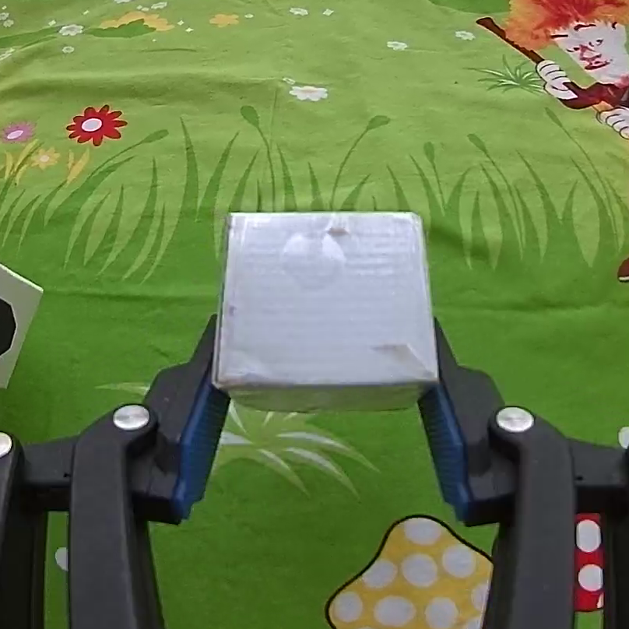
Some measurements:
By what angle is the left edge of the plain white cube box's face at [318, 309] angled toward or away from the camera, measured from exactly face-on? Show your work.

Normal (right, down, forward): x=0.00, y=-0.29, z=-0.96
Result: Toward by 1°.

